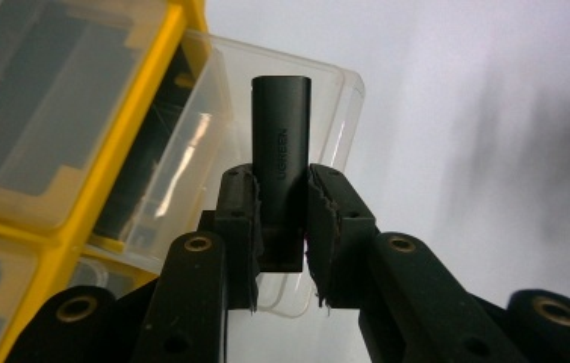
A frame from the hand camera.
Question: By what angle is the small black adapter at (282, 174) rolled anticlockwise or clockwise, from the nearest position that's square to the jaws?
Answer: Anticlockwise by 4 degrees

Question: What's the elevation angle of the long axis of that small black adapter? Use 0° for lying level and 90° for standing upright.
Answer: 35 degrees

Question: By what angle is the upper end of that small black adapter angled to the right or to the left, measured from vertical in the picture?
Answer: Left by 2 degrees

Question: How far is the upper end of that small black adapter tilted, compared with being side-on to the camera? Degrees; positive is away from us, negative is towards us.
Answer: -16

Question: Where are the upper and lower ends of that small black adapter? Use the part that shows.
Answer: (278, 75) and (286, 273)

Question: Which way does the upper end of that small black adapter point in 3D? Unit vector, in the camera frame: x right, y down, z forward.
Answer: [-0.04, -0.96, -0.28]

